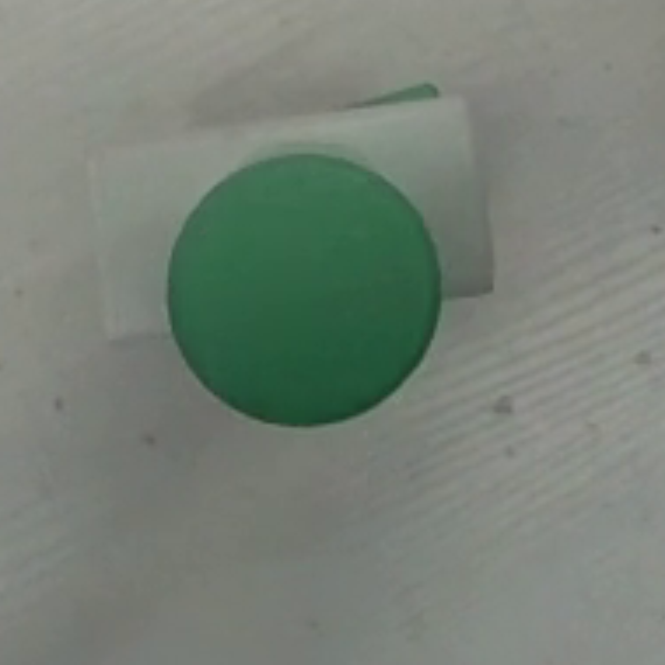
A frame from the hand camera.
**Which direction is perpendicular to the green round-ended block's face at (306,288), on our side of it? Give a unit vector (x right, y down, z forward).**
x=-0.06, y=0.16, z=-0.99

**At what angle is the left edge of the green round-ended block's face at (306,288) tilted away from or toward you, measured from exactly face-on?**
5 degrees away

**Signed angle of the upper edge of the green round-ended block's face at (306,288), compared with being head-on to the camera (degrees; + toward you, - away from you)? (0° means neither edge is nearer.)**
7

